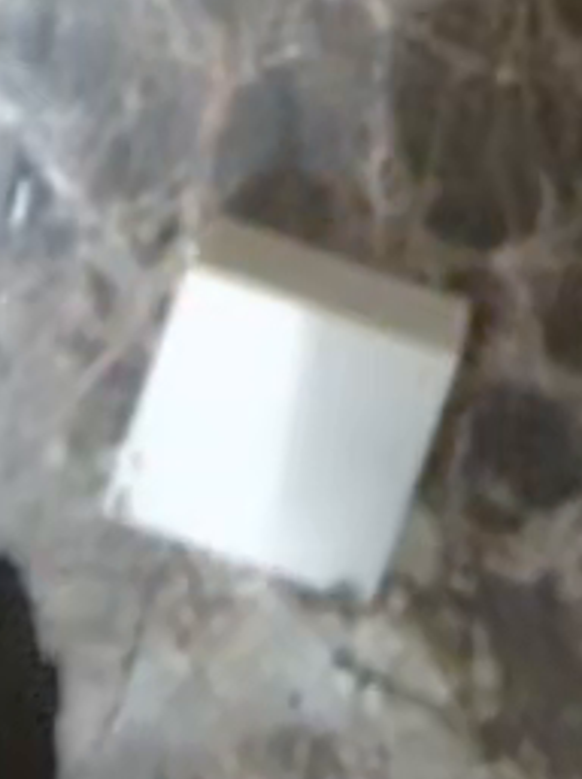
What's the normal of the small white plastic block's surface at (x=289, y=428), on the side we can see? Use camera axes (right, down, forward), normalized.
[-0.14, 0.42, -0.90]
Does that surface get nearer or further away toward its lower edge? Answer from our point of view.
Further away.
